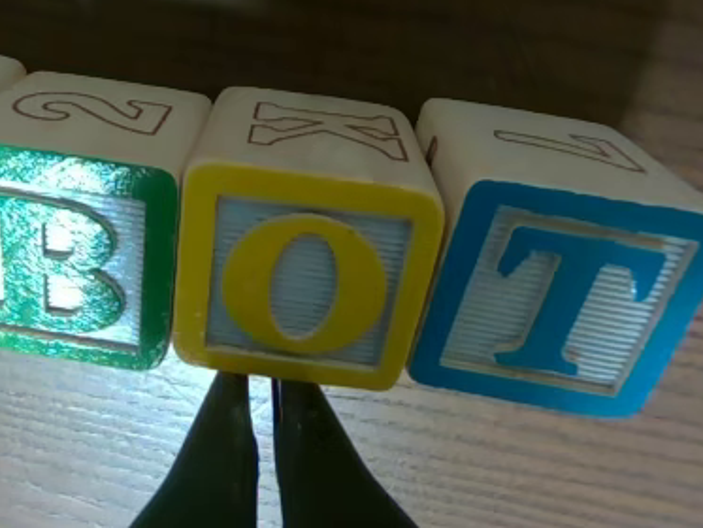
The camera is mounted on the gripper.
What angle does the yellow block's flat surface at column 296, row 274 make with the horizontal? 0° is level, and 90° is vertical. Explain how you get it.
Normal (right, down, forward): [0.09, 0.51, -0.86]
Up: [0.05, 0.52, -0.85]
Result: 2°
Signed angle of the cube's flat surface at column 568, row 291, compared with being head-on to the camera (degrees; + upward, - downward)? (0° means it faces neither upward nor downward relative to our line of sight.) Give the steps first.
Normal (right, down, forward): [0.06, 0.52, -0.85]
Result: -35
